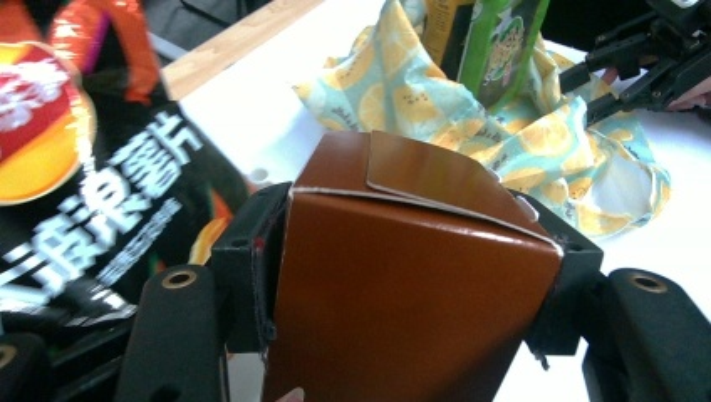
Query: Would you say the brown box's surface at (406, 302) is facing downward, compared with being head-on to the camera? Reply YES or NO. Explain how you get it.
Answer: Normal (right, down, forward): (-0.05, 0.35, -0.94)
Result: YES
